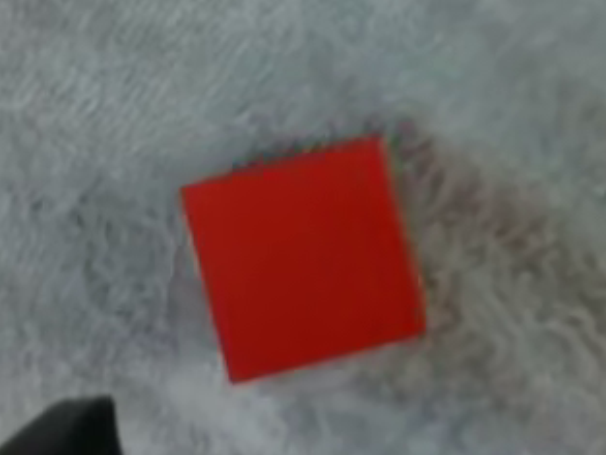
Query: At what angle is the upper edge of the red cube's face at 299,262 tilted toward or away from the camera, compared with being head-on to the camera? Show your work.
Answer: Normal (right, down, forward): [-0.05, 0.06, -1.00]
Result: Toward by 5°
